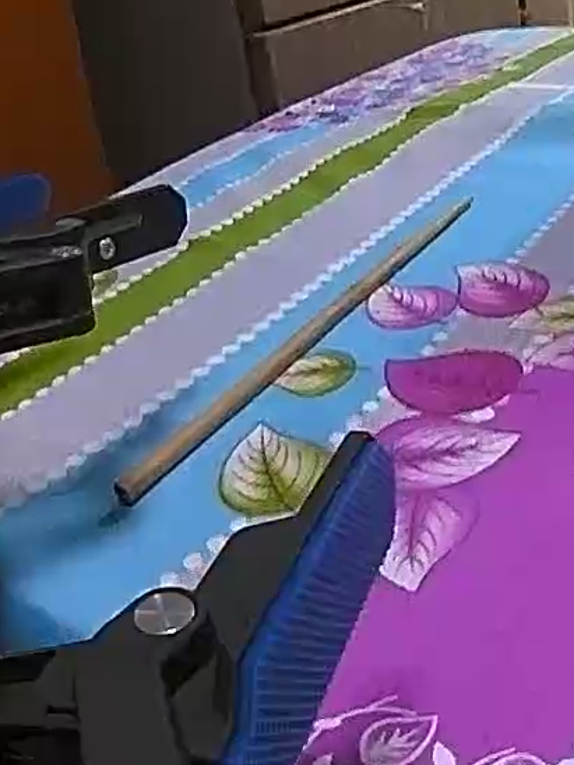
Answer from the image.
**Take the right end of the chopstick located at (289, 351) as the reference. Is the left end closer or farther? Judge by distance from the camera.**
Closer

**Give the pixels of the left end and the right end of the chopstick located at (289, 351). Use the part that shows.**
(115, 505) and (470, 198)

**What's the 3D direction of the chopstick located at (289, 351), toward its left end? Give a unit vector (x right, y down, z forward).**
(-0.59, 0.53, -0.61)

